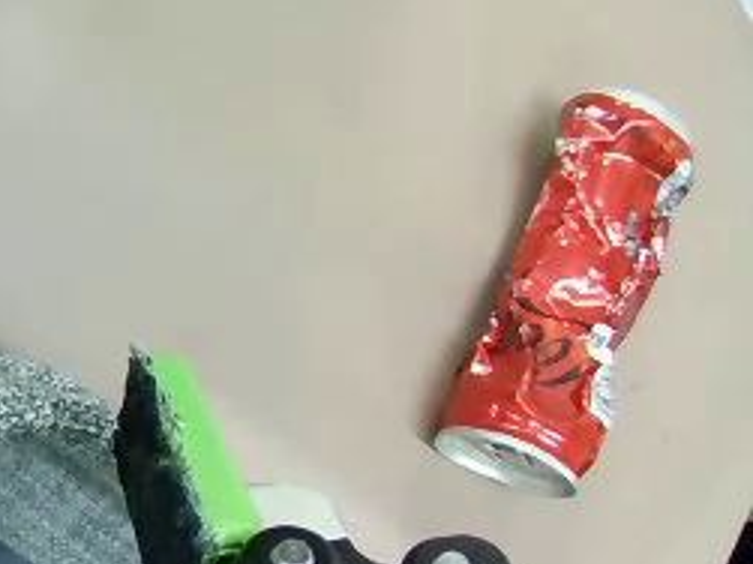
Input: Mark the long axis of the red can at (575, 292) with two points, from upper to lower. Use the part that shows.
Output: (639, 96) and (493, 482)
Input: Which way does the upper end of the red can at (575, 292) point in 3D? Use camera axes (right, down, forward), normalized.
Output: (0.41, -0.87, 0.26)
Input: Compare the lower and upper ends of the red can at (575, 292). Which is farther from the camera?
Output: Upper.
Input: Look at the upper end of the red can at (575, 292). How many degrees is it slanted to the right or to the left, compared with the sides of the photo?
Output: 21° right.
